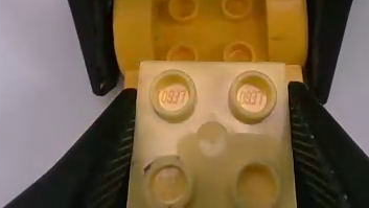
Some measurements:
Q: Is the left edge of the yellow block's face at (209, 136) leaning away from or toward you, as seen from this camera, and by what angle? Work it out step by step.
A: Normal (right, down, forward): (-0.09, -0.15, -0.98)
Result: 2 degrees away
